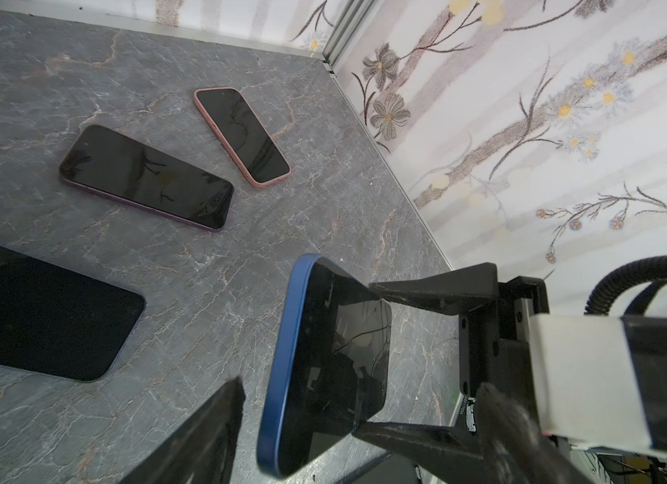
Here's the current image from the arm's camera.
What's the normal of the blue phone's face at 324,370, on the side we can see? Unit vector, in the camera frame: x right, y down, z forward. [0.88, 0.02, -0.47]
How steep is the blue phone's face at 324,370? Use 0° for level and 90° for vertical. 35 degrees
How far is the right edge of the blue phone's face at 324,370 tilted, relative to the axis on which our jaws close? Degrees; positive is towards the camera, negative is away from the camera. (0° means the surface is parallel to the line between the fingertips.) -67
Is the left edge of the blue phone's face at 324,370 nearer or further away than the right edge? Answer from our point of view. Nearer
